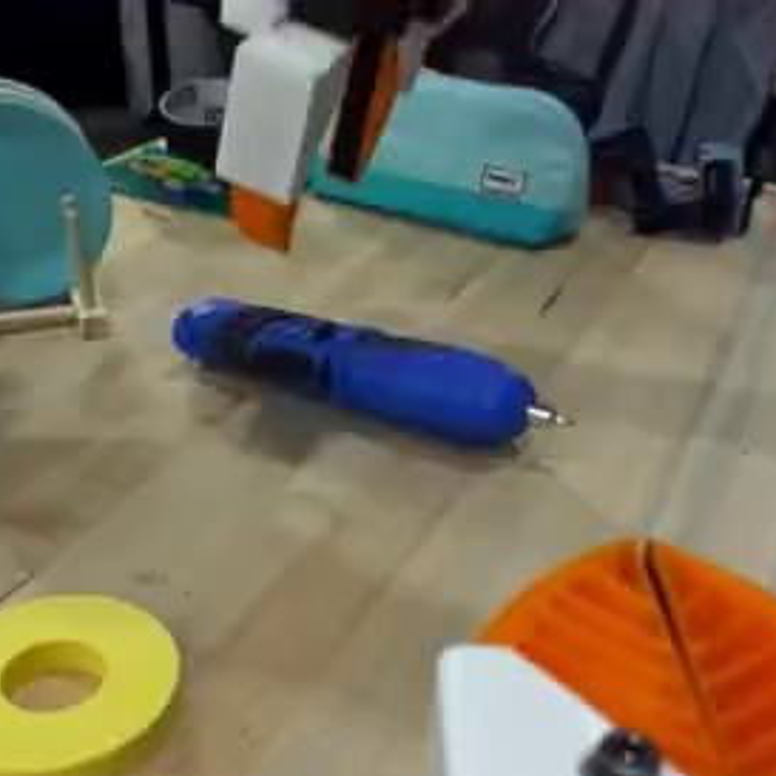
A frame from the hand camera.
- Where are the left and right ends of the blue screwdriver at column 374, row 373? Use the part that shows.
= column 175, row 321 and column 569, row 424
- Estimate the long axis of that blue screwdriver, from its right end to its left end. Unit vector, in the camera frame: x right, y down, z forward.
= [-0.89, -0.23, 0.40]
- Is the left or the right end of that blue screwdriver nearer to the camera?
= right
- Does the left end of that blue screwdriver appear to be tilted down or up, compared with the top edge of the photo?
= up
